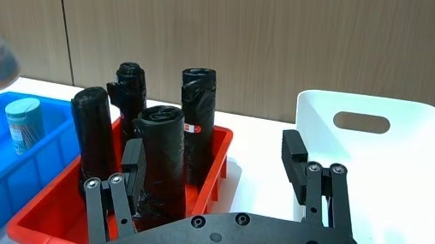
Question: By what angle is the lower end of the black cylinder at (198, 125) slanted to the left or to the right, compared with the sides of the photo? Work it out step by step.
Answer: Ends: lower (199, 186); upper (198, 68)
Result: To the right by 1 degree.

